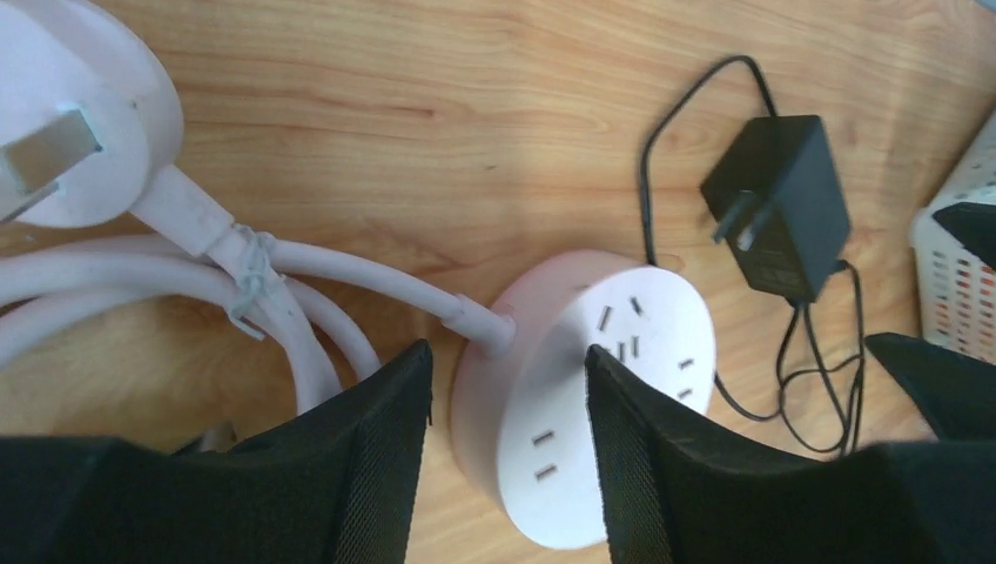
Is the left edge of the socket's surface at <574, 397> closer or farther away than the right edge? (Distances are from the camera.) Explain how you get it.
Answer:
Normal (right, down, forward): (0.52, 0.19, -0.83)
Result: closer
